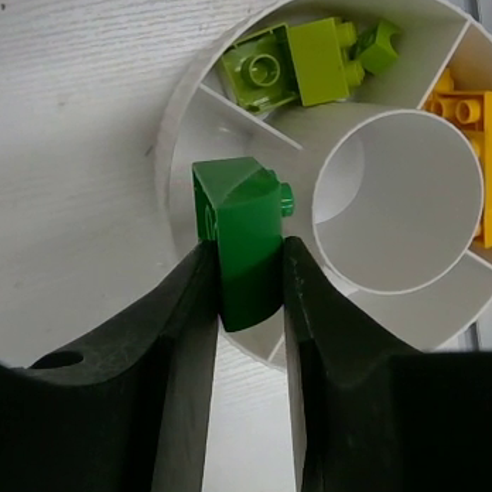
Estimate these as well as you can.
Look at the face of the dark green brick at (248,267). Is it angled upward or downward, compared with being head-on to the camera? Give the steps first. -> Normal (right, down, forward): [0.28, 0.33, -0.90]
Result: down
